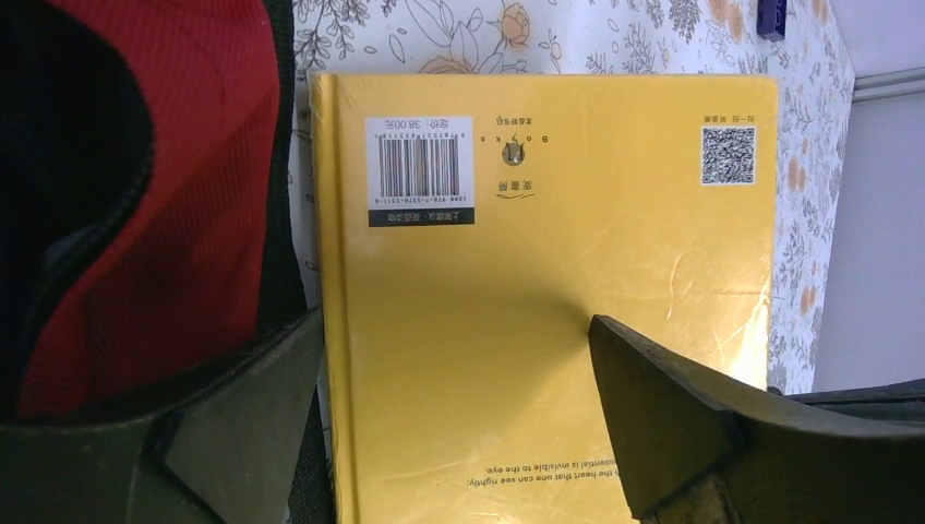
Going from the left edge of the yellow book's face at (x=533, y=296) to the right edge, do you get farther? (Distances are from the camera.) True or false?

true

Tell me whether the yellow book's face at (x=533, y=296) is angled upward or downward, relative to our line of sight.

down

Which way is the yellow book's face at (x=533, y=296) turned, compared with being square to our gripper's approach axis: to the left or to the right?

right

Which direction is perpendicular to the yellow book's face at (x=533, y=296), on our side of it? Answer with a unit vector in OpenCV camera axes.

(0.15, 0.09, -0.98)

